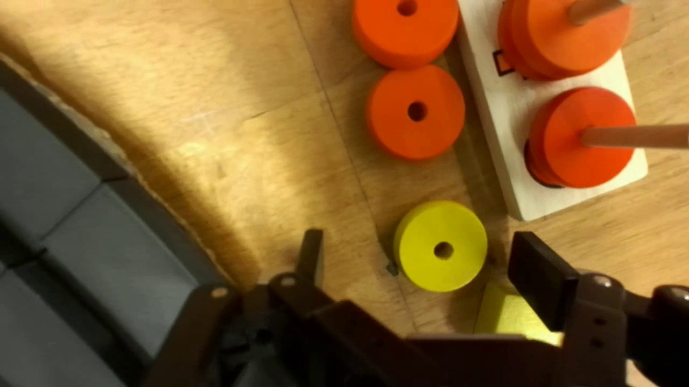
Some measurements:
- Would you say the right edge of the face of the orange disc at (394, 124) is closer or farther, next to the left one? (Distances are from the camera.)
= farther
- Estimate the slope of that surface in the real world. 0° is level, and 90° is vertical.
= 1 degree
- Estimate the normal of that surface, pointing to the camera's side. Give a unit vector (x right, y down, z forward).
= x=0.07, y=0.12, z=-0.99
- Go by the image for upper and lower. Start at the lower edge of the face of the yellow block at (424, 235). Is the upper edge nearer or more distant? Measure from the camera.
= nearer
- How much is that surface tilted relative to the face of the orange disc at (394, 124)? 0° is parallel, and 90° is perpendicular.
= 3 degrees
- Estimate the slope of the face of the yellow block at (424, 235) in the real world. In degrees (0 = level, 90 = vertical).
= 3 degrees
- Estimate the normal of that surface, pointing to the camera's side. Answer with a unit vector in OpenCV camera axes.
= x=0.02, y=0.11, z=-0.99
